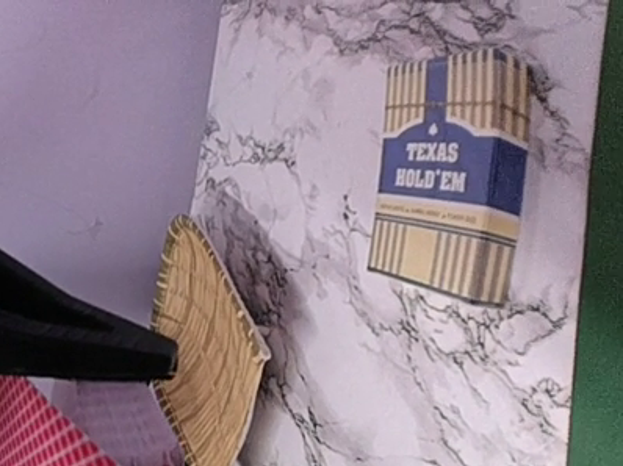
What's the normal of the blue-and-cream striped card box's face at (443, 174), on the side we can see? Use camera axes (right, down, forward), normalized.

(-0.84, -0.11, -0.53)

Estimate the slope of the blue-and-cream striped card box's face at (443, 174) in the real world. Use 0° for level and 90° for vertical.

1 deg.

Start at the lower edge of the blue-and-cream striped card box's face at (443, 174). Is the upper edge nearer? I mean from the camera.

No.

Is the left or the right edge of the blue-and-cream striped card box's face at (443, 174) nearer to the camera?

The right edge.

